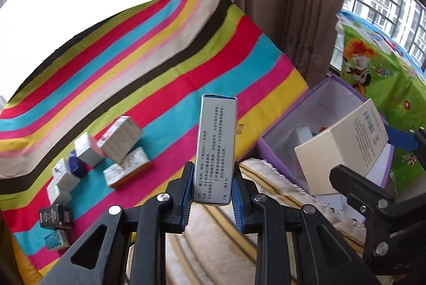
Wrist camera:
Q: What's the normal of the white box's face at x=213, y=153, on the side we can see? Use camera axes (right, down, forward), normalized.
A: (0.08, -0.15, -0.99)
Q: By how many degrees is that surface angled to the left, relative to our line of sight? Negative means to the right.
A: -5
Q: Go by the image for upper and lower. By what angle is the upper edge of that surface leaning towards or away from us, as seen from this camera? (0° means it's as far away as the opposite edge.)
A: Away by 5°.
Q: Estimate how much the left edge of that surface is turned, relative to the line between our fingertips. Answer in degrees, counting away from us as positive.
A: -3
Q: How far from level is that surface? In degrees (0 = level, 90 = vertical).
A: 21°.
